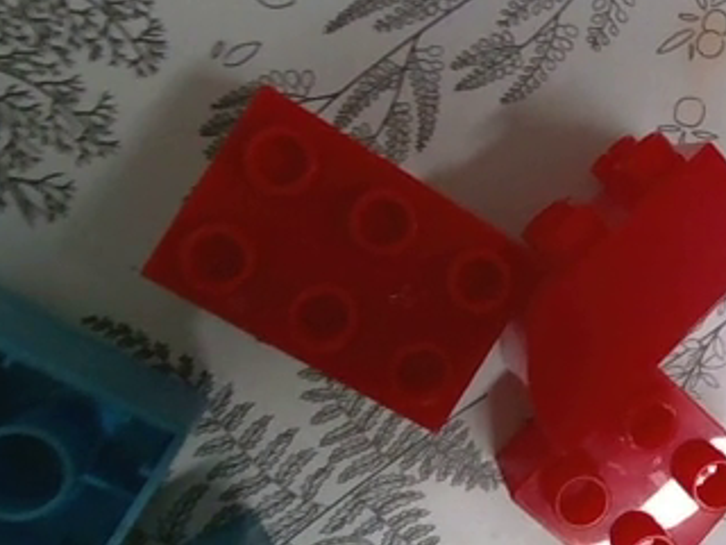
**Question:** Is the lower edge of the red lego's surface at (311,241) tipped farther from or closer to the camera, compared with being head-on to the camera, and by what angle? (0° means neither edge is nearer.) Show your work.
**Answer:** Normal (right, down, forward): x=-0.06, y=0.12, z=-0.99
Result: Farther by 5 degrees

